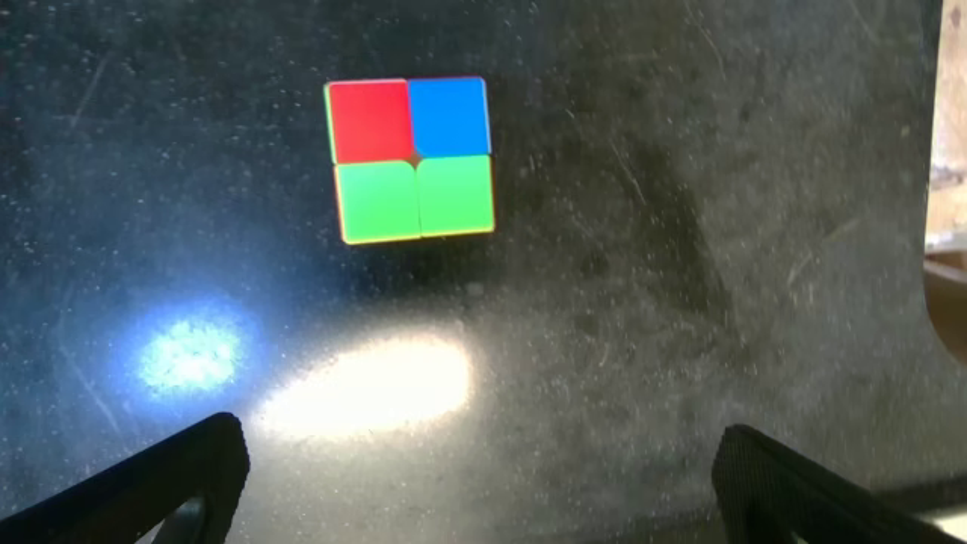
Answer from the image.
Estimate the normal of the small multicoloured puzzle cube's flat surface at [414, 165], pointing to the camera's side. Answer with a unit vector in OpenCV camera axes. (0.20, 0.09, -0.98)
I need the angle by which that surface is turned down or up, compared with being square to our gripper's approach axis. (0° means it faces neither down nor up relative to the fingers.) 23° up
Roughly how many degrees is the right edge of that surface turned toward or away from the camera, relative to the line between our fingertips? 12° away from the camera
